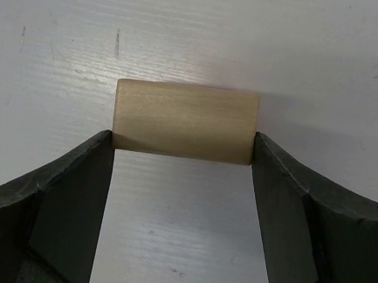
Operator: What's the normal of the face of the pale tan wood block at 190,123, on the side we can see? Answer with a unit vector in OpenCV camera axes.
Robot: (-0.09, 0.16, -0.98)
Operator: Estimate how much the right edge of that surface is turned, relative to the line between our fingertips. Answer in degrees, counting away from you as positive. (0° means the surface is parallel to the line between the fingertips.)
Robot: -3
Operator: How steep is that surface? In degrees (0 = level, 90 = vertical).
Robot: 1°
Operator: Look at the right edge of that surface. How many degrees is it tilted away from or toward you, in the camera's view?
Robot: 5° toward
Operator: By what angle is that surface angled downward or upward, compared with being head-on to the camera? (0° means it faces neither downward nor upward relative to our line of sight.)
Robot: 6° down
